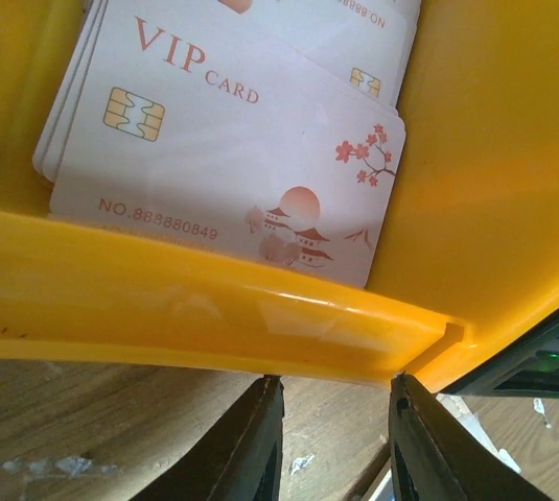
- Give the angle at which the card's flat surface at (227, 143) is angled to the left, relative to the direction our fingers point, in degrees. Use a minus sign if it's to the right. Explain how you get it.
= Normal (right, down, forward): [0.39, 0.01, -0.92]
Fingers: [0.12, -0.42, 0.90]
Result: -33
